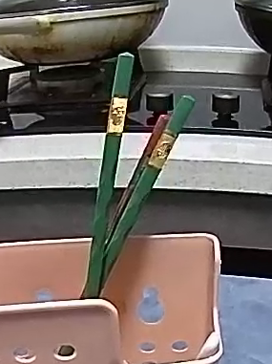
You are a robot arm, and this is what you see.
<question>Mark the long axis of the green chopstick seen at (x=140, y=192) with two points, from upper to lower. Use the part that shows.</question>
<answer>(x=190, y=95) and (x=93, y=291)</answer>
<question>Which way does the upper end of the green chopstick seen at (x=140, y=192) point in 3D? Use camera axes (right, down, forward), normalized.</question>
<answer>(0.43, -0.90, -0.06)</answer>
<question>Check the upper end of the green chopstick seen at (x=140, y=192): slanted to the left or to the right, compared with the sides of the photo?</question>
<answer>To the right.</answer>
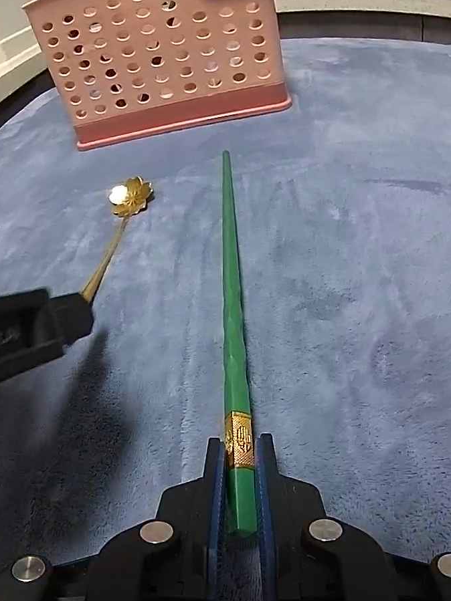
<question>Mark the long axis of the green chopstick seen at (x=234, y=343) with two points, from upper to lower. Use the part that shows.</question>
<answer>(x=226, y=151) and (x=244, y=535)</answer>
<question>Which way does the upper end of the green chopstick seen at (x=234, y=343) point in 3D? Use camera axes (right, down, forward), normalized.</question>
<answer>(-0.02, -0.69, 0.72)</answer>
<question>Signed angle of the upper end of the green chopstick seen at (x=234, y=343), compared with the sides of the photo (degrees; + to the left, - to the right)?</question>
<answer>3</answer>
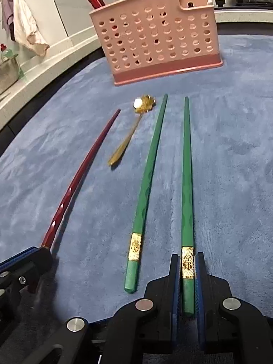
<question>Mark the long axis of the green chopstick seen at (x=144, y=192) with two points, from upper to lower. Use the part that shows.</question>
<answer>(x=166, y=94) and (x=129, y=292)</answer>
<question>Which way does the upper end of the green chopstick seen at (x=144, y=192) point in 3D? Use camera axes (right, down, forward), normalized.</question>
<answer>(0.17, -0.75, 0.64)</answer>
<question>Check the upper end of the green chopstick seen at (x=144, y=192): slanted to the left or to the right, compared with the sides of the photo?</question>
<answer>To the right.</answer>
